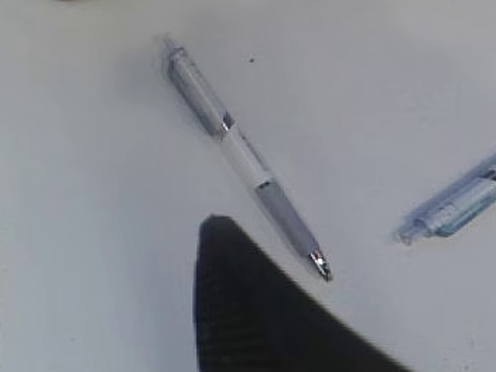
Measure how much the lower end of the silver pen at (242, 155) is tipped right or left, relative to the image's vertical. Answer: 35° right
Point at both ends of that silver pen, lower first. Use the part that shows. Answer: (330, 280) and (162, 41)
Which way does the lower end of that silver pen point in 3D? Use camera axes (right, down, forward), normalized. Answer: [0.56, 0.83, 0.02]
